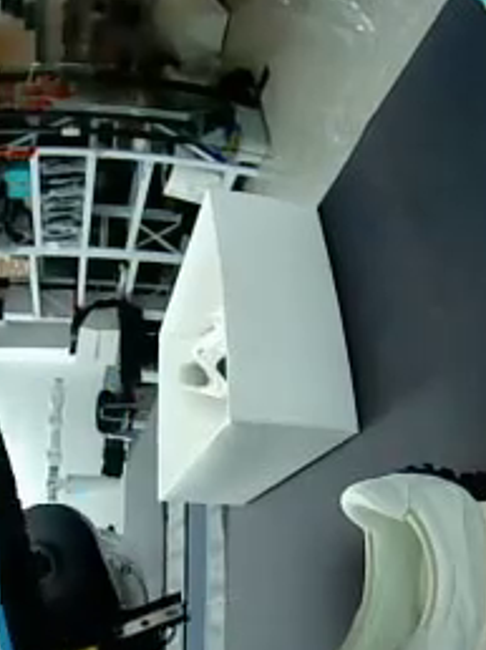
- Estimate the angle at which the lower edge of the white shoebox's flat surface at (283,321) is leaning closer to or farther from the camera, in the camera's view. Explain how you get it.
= Normal (right, down, forward): [0.37, -0.50, -0.78]
Result: 34° closer
